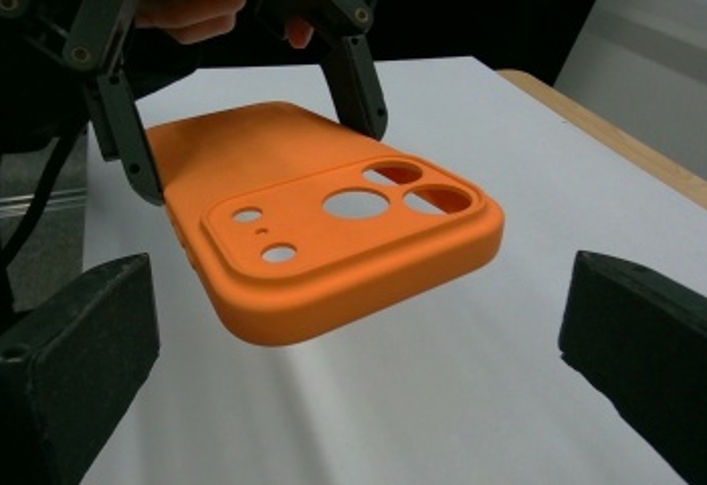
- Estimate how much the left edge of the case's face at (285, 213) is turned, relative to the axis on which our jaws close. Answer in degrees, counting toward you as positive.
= -5
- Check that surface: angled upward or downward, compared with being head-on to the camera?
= Up
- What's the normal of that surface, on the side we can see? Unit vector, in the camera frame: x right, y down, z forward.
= (-0.04, -0.84, -0.54)
